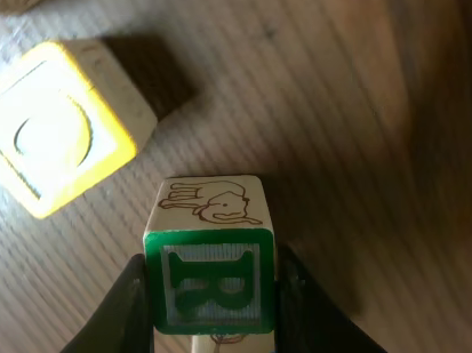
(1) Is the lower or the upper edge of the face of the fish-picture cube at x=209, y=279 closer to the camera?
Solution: the upper edge
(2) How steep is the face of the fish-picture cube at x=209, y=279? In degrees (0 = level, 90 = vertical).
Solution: 5°
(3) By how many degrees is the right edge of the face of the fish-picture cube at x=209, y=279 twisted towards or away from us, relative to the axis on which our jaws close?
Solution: towards us by 1°
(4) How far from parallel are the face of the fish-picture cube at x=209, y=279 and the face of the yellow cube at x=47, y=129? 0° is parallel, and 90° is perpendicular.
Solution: 4°
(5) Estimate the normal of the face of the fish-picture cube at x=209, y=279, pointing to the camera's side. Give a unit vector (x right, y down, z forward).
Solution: (0.06, 0.30, -0.95)
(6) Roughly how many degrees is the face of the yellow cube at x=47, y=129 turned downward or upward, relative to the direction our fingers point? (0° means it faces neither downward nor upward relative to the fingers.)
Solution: upward by 8°
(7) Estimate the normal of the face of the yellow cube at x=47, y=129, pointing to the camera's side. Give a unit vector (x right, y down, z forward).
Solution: (0.08, 0.37, -0.93)
